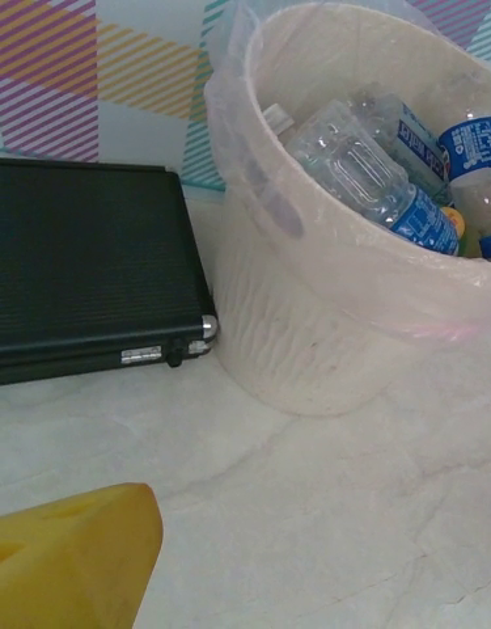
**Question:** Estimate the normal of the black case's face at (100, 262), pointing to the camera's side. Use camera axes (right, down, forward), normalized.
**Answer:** x=0.19, y=-0.51, z=-0.84

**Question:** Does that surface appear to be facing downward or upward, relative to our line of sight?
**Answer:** Upward.

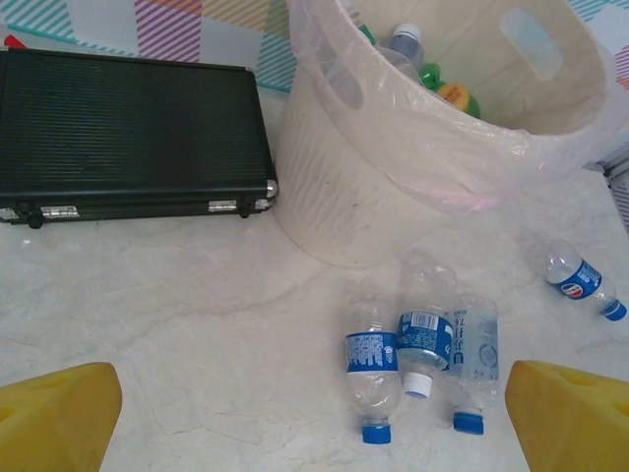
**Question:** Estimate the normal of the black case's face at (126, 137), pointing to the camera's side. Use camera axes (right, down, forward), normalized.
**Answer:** x=0.30, y=-0.42, z=-0.86

